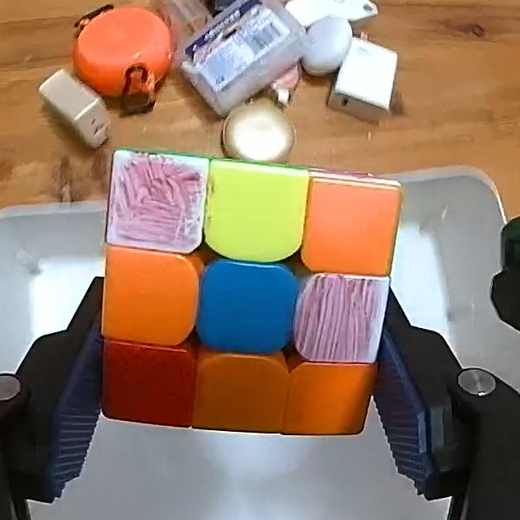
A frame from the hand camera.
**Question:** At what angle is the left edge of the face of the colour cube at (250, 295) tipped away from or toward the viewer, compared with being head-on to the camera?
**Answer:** toward by 4°

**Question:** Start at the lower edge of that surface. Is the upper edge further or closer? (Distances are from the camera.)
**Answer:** closer

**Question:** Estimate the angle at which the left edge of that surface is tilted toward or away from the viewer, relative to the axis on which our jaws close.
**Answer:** toward by 1°

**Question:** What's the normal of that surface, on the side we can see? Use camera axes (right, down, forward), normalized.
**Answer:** (0.08, 0.21, -0.98)

